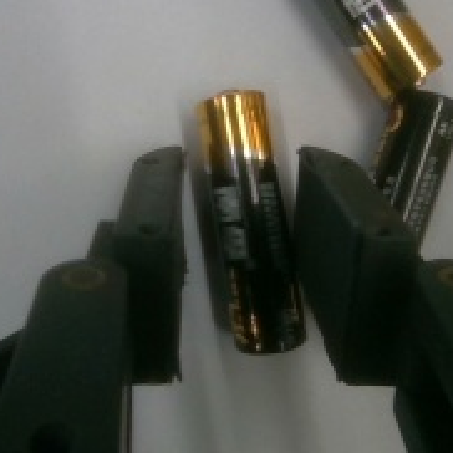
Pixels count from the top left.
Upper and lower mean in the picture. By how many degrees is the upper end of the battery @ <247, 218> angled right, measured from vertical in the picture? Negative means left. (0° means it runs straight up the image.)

-10

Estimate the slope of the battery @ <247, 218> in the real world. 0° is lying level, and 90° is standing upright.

2°

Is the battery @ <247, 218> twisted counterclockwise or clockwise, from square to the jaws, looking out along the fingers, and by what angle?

counterclockwise by 11°

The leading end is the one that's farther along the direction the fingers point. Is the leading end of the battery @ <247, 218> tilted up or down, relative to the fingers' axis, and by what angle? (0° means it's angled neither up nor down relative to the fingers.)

up by 72°

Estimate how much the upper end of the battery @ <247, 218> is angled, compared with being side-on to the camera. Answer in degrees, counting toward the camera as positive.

7

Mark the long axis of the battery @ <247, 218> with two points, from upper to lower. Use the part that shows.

<225, 91> and <271, 353>

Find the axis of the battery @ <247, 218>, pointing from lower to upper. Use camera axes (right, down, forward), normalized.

(-0.17, -0.98, -0.12)

